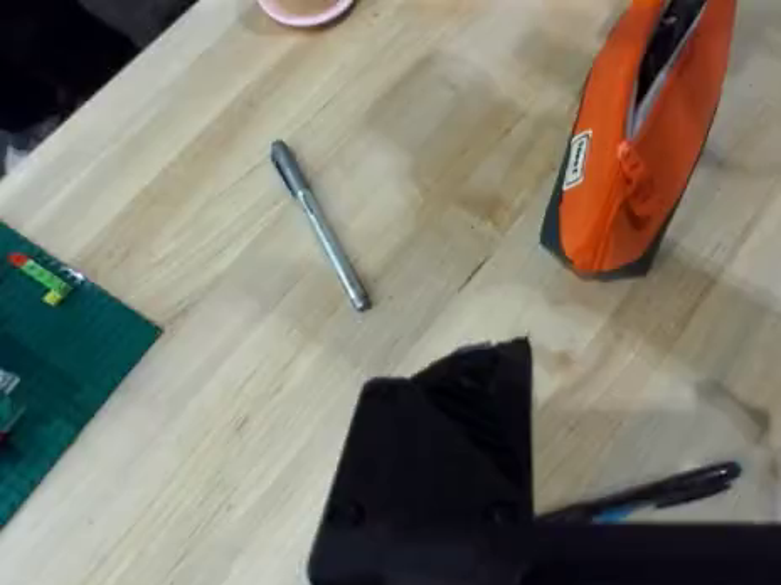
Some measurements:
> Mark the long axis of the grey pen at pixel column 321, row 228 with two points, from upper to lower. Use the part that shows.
column 274, row 142 and column 365, row 309
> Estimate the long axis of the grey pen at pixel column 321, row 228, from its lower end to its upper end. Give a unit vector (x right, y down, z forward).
x=-0.45, y=-0.82, z=0.35
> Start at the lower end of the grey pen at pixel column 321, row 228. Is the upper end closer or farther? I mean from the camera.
farther
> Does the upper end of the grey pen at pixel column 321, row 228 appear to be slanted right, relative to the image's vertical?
no
